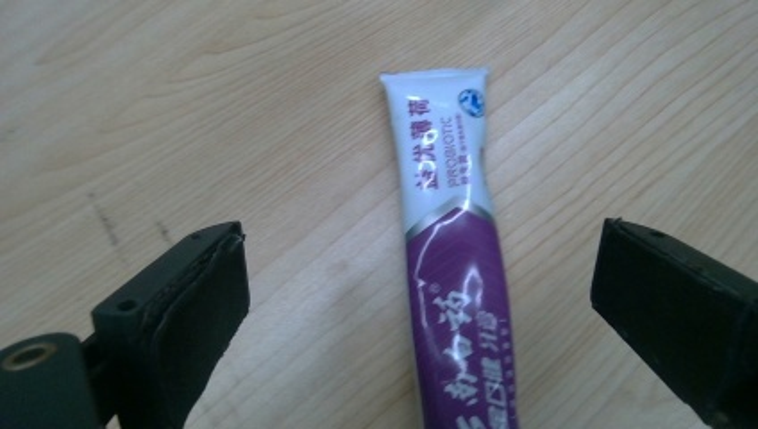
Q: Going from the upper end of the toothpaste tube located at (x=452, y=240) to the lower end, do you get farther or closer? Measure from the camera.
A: Closer.
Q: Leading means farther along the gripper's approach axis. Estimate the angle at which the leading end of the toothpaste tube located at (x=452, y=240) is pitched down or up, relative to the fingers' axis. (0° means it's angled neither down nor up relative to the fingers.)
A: 59° up.
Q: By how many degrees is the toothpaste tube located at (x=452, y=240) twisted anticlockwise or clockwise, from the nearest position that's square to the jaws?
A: 4° anticlockwise.
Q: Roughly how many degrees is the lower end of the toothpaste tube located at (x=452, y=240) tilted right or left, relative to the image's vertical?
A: 6° right.
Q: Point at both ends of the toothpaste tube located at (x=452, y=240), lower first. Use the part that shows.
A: (x=470, y=428) and (x=434, y=65)
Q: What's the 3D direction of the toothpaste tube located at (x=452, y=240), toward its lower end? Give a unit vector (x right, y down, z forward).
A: x=0.05, y=0.97, z=-0.24
